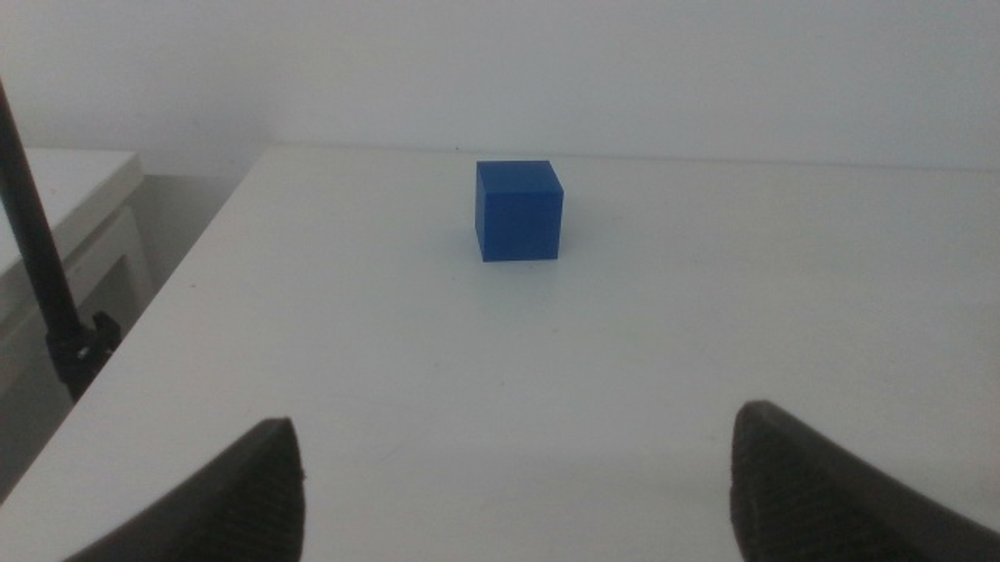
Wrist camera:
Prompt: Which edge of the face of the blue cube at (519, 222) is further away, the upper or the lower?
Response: Lower.

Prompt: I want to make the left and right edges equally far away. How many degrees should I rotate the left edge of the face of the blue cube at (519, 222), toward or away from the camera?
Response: Turn it away from the camera by 8°.

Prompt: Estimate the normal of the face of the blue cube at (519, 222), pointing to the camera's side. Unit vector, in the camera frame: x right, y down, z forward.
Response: x=0.10, y=0.66, z=-0.75

